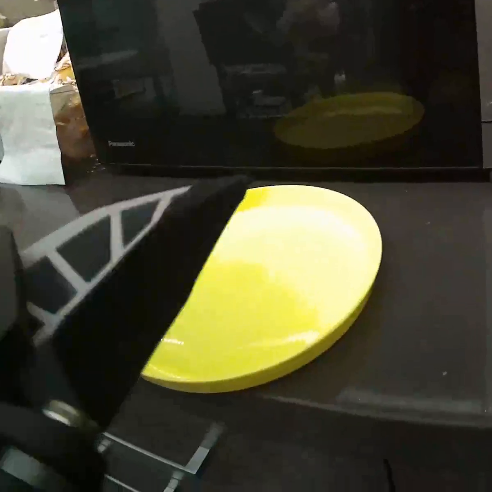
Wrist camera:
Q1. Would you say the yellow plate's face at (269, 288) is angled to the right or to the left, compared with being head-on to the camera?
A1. to the left

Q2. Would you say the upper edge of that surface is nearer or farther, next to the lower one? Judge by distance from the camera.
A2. farther

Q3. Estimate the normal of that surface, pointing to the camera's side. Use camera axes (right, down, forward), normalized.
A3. (-0.26, -0.79, -0.55)

